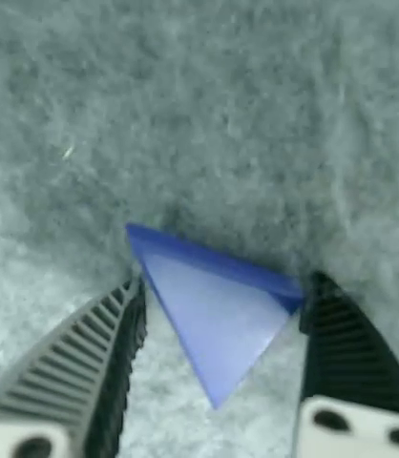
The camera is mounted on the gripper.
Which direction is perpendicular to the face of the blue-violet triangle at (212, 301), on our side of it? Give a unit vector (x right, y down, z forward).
[0.00, 0.39, -0.92]
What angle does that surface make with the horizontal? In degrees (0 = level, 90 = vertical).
6 degrees
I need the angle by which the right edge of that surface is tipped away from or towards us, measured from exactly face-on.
2 degrees away
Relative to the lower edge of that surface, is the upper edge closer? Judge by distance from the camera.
Yes
